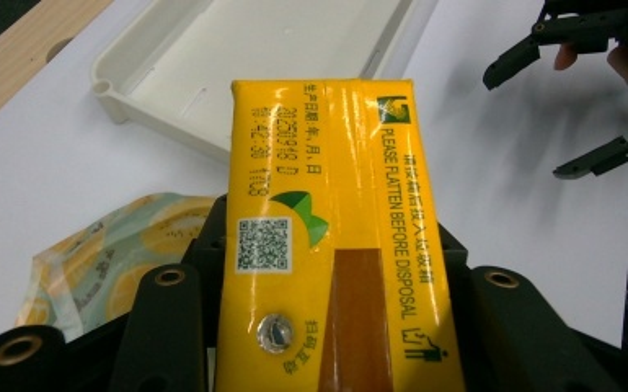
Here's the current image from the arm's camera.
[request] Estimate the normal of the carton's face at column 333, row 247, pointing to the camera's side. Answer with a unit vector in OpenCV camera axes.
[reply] [0.09, -0.35, -0.93]
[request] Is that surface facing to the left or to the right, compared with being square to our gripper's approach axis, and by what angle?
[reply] 0°
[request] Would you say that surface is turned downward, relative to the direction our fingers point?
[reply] No
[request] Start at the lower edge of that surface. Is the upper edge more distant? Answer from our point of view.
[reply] Yes
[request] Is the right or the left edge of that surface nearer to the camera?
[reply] Left
